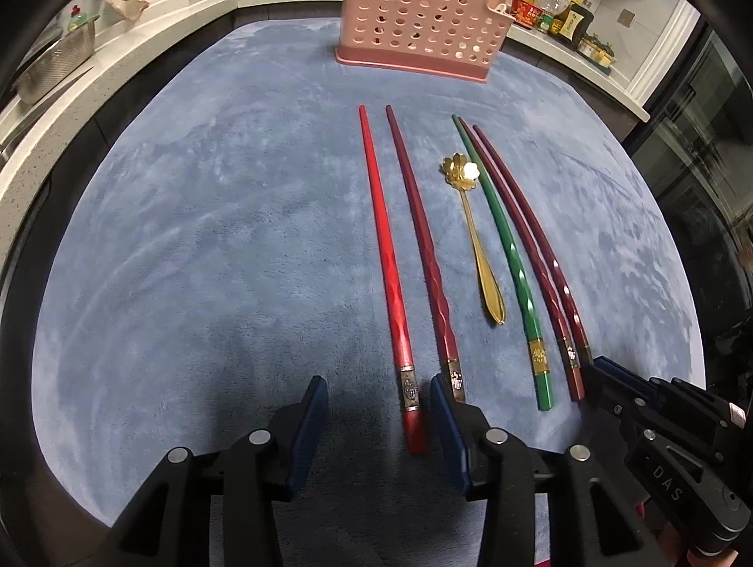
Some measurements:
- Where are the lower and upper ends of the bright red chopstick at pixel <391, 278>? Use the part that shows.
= <417, 453> and <360, 105>
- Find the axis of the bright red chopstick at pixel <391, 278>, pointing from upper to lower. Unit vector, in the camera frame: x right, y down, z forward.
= (0.13, 0.91, -0.40)
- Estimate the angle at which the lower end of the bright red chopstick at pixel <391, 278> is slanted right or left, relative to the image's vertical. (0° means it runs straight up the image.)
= 9 deg right
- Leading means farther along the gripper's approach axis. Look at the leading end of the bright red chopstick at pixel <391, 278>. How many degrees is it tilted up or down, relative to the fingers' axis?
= 55 deg up
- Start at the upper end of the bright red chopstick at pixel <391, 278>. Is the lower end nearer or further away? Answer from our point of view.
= Nearer
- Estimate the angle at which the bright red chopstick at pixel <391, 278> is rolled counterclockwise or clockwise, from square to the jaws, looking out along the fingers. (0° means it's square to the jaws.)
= 9 deg counterclockwise
